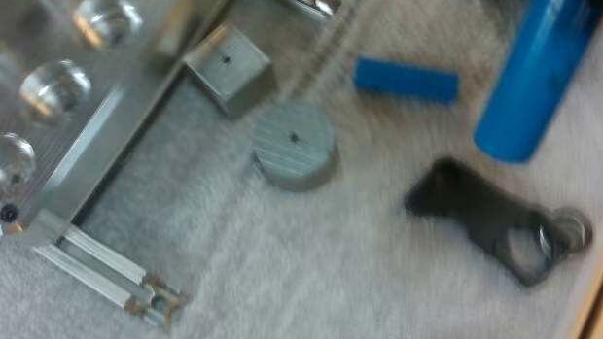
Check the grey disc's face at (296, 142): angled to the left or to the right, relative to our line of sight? Left.
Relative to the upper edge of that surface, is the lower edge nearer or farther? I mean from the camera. Nearer.
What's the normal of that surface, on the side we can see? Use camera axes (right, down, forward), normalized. x=-0.13, y=-0.33, z=-0.93
